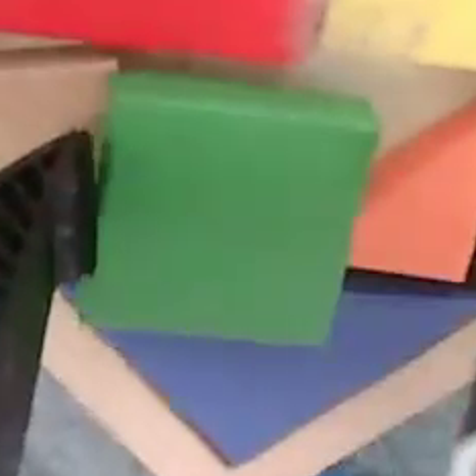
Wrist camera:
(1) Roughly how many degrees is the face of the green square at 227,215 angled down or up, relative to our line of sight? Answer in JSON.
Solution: {"direction": "down", "degrees": 32}
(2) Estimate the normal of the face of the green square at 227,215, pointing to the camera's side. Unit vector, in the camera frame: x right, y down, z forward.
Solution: [0.07, 0.54, -0.84]
